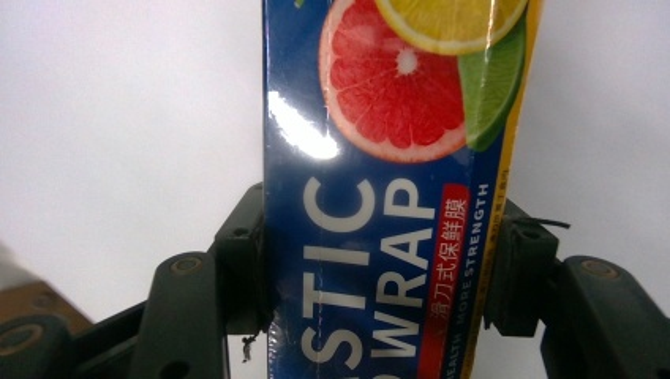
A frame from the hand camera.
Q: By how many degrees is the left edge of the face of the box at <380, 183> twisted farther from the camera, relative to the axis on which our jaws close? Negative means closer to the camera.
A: 6
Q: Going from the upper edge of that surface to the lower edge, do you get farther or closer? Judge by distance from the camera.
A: farther
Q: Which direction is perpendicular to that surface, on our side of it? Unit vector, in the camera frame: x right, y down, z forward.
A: [-0.10, 0.24, -0.97]
